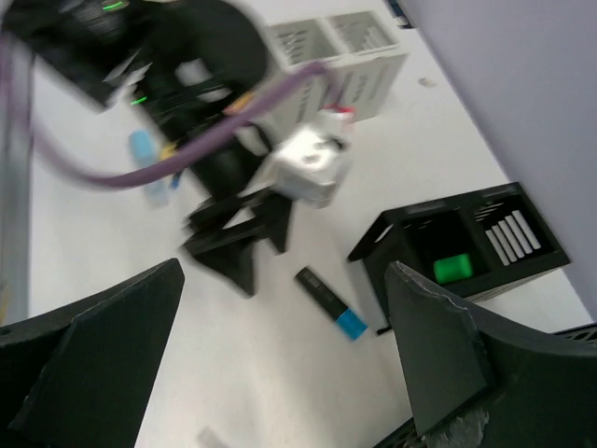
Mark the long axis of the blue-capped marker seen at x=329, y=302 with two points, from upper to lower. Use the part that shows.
x=299, y=271 and x=361, y=334
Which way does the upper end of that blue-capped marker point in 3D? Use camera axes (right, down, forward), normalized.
[-0.69, -0.67, 0.29]
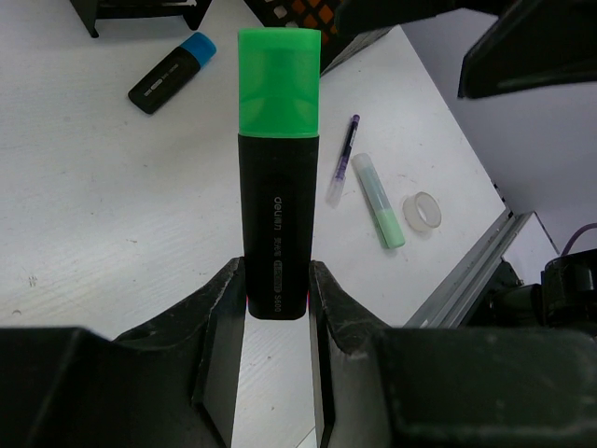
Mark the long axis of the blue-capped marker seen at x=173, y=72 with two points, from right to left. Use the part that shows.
x=209, y=39 and x=136, y=106
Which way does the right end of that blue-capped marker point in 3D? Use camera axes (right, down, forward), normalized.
[0.40, -0.75, 0.53]
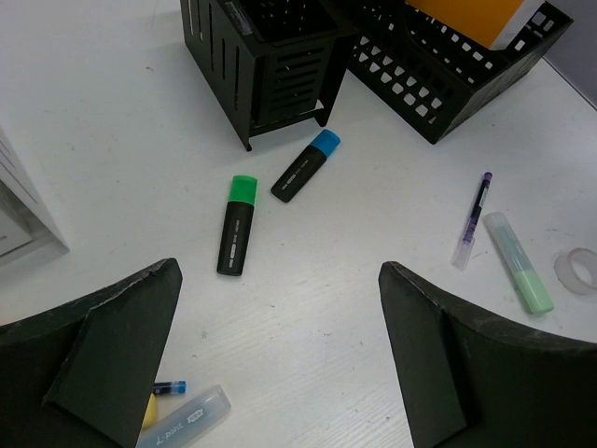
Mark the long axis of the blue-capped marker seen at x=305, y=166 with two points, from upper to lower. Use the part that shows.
x=334, y=133 and x=277, y=198
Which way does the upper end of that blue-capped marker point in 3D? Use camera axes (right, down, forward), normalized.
[0.58, -0.71, 0.40]
